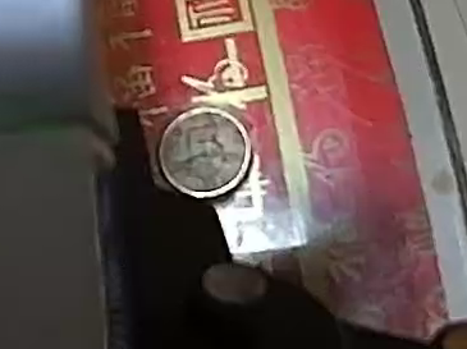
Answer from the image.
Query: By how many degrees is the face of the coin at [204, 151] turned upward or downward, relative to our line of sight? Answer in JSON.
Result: {"direction": "up", "degrees": 10}
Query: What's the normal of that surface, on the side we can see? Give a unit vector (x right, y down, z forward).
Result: (0.01, -0.15, -0.99)
